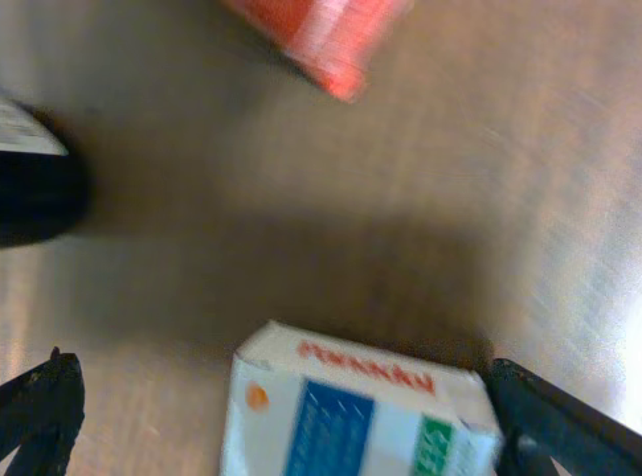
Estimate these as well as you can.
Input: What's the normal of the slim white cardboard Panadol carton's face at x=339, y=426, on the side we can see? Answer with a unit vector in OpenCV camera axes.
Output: [-0.24, 0.03, -0.97]
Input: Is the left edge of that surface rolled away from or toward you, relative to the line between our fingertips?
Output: Away from me
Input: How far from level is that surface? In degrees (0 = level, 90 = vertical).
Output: 5 deg
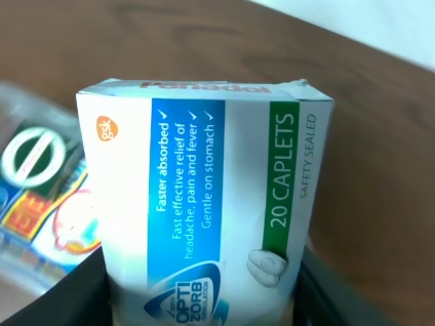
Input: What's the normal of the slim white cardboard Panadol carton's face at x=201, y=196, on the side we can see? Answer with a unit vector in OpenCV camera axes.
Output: [0.04, 0.25, -0.97]
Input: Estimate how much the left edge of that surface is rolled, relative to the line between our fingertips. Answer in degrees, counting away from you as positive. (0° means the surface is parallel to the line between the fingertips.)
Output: 0
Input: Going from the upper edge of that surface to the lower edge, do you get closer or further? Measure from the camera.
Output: Further
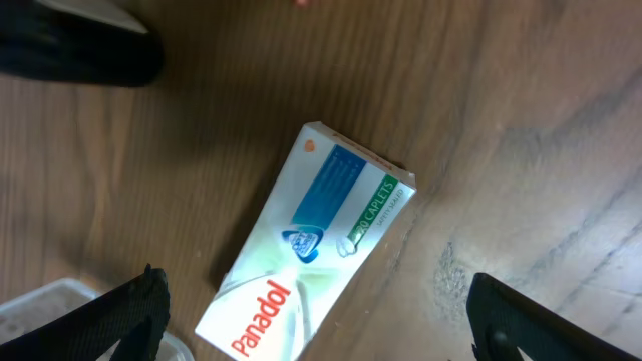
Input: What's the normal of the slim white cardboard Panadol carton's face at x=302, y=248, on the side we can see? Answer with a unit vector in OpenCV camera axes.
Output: [-0.18, 0.23, -0.96]
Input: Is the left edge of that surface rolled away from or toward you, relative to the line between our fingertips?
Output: Away from me
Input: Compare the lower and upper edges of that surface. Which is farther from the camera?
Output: The lower edge
